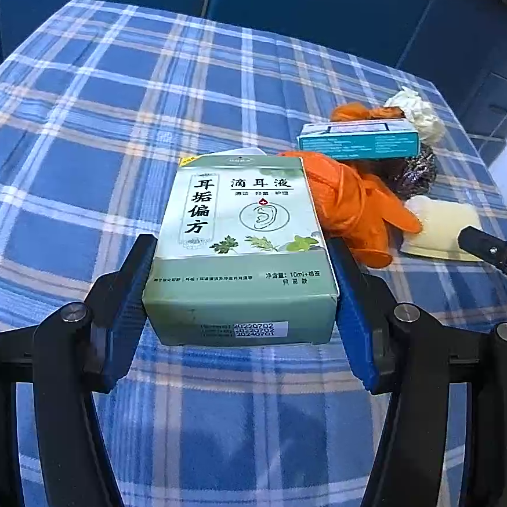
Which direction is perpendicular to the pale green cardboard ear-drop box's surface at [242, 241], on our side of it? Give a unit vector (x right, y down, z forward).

[-0.03, -0.67, -0.74]

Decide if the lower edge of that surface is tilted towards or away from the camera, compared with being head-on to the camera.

towards the camera

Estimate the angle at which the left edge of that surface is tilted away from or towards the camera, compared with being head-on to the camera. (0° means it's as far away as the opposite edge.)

4 degrees away from the camera

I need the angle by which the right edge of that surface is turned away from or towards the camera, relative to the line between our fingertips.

3 degrees towards the camera

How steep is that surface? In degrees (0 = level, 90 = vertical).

21 degrees

